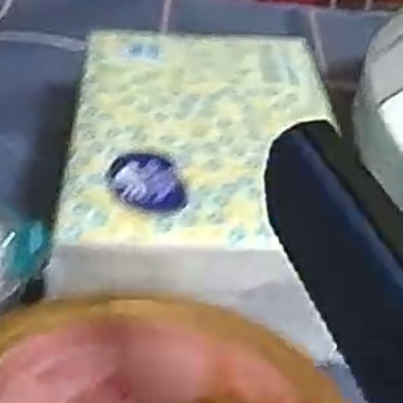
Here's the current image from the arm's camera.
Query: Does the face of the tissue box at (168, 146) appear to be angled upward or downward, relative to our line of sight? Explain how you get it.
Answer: Normal (right, down, forward): x=0.12, y=-0.77, z=-0.63
Result: Up.
